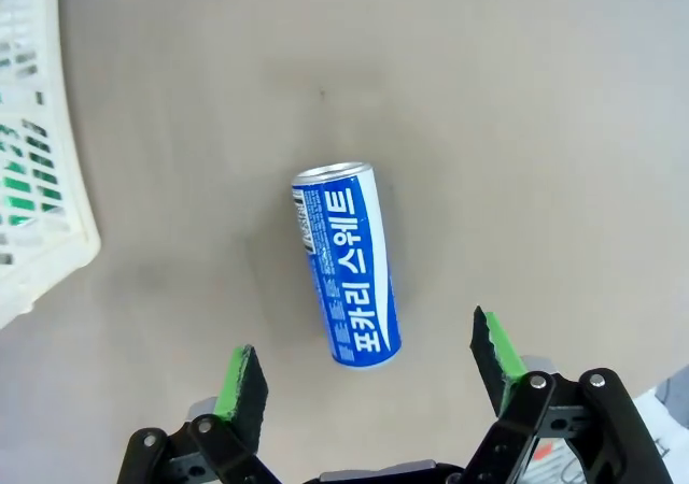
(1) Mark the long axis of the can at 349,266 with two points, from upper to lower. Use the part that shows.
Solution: 330,164 and 369,367
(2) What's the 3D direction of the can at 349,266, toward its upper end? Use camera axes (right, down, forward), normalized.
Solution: [-0.18, -0.95, -0.27]
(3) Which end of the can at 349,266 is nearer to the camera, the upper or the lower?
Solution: Upper
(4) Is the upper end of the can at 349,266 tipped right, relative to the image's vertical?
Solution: No
